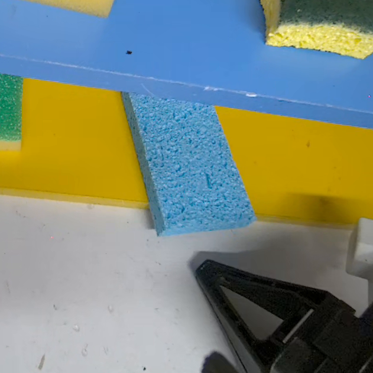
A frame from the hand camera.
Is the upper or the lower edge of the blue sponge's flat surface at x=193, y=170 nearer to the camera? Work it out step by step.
Normal (right, down, forward): (0.44, -0.41, -0.80)
Result: lower
